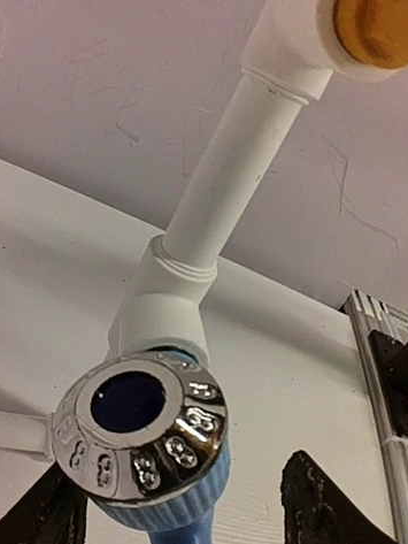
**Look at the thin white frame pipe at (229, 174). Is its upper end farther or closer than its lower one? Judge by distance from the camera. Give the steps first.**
Ends: upper (277, 84); lower (183, 263)
Axis, lower to upper (right, down, forward): x=0.43, y=-0.76, z=-0.50
Result: Closer.

